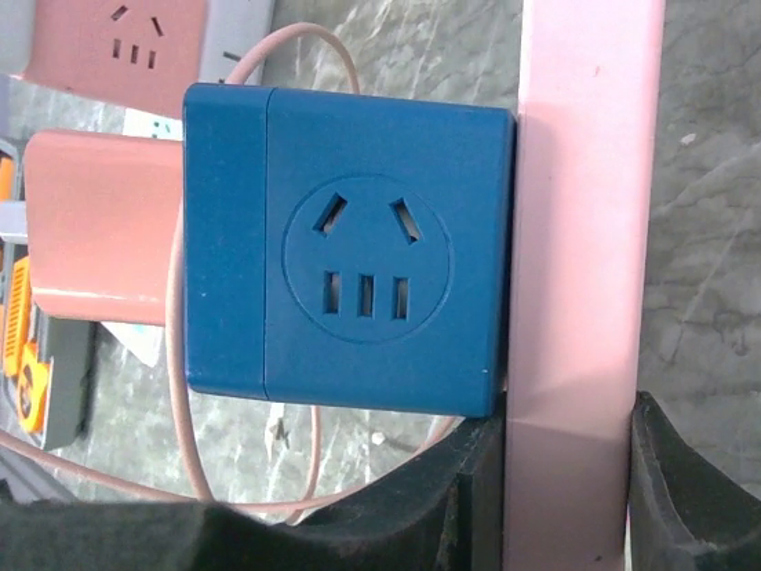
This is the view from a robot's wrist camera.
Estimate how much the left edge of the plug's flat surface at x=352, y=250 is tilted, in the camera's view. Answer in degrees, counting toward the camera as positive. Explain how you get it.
Normal (right, down, forward): (-0.32, 0.08, -0.95)
Result: -21

